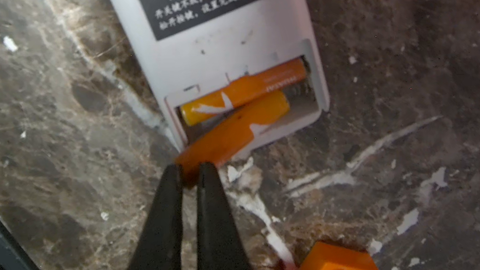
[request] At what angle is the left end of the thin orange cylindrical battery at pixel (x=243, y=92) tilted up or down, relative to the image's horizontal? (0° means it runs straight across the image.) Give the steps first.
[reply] Ends: left (x=182, y=118); right (x=304, y=65)
Result: Down by 23°.
